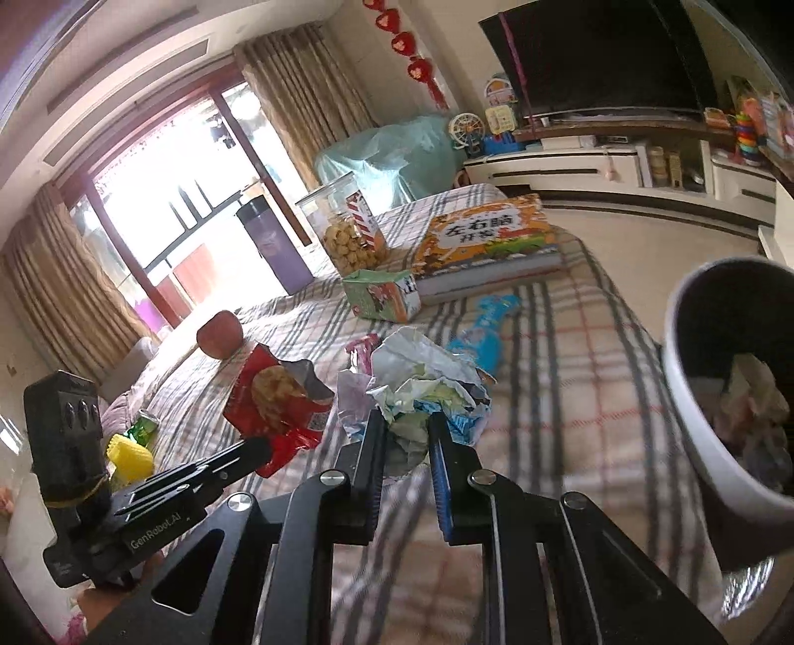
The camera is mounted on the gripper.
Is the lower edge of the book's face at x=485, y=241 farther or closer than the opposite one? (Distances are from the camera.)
Closer
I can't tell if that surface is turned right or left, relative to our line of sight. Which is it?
Left
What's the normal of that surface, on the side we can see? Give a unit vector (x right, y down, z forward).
(-0.42, -0.72, -0.55)
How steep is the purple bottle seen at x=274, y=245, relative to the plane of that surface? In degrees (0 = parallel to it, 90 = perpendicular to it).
85 degrees
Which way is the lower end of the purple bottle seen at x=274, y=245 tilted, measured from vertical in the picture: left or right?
Right
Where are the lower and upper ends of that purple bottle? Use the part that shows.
x=302, y=288 and x=248, y=202
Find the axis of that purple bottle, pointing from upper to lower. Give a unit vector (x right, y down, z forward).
(0.43, 0.77, 0.47)
